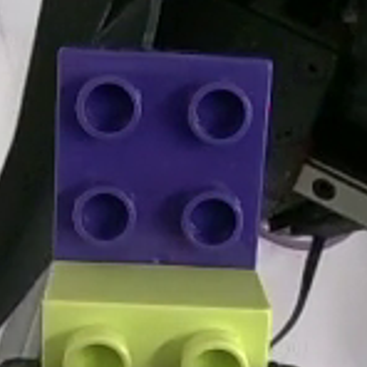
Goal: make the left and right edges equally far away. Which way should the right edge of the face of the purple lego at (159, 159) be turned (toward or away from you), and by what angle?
turn it 2 degrees toward me

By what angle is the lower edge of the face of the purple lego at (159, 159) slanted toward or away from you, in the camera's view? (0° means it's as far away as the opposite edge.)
4 degrees away from me

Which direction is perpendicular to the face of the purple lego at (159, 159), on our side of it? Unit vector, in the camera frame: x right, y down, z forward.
[0.05, 0.10, -0.99]

